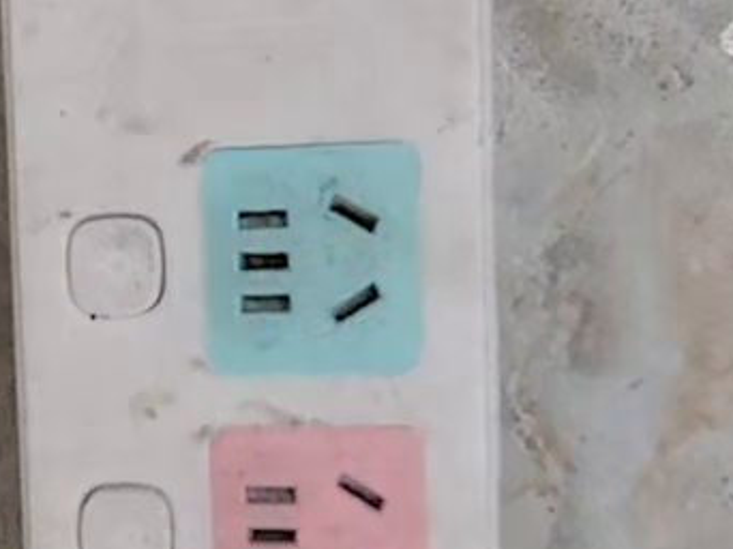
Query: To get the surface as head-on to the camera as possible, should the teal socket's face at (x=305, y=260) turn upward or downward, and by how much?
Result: Turn it upward by 4 degrees
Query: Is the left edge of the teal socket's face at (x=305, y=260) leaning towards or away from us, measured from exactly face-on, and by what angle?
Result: Away from us by 2 degrees
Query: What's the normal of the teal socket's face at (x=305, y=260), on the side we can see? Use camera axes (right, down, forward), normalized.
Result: x=0.00, y=0.09, z=-1.00
